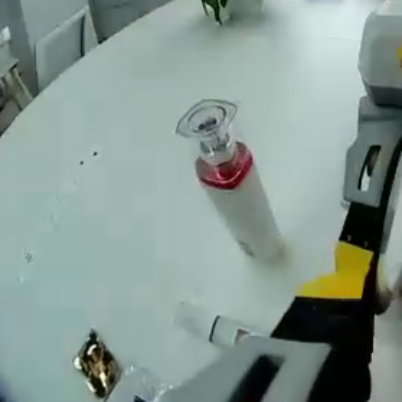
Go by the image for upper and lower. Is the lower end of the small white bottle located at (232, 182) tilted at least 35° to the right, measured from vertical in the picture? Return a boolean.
False
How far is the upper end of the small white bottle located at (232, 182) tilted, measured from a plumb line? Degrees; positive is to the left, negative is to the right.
1
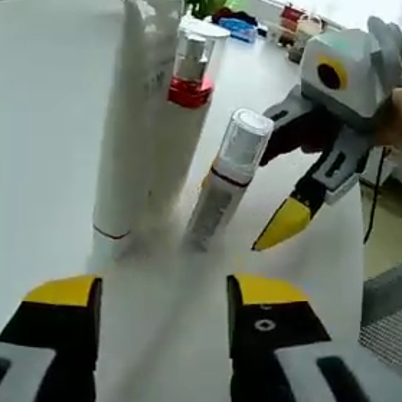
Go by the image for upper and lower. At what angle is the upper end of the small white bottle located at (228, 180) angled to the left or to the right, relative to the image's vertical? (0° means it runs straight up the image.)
25° right.
